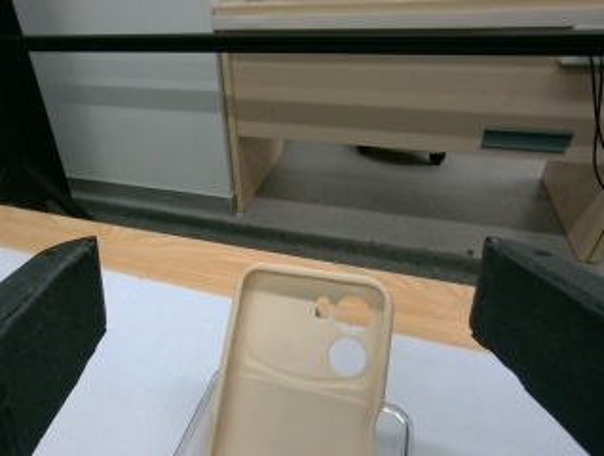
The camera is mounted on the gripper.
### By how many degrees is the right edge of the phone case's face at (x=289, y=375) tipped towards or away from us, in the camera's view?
7° towards

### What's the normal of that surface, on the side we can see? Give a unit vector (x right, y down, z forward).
[-0.09, -0.32, -0.94]

